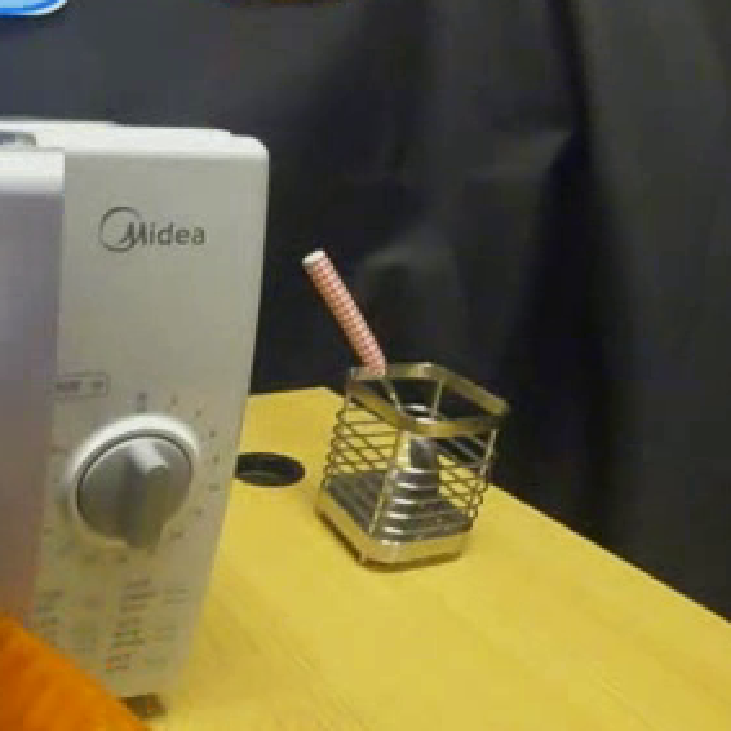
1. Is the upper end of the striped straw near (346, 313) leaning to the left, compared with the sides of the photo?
yes
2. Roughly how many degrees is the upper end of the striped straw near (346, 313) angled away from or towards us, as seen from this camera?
towards us by 13°
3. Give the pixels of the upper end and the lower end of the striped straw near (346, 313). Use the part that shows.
(310, 252) and (379, 375)
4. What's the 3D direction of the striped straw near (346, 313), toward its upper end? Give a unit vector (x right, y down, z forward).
(-0.43, -0.86, -0.28)
